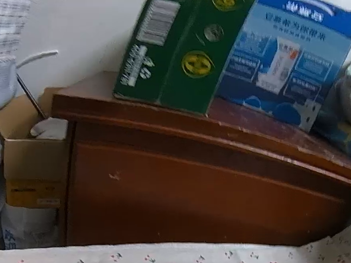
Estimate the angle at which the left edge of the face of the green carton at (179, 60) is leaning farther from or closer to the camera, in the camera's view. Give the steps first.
Normal (right, down, forward): [-0.01, 0.24, -0.97]
Result: 0 degrees

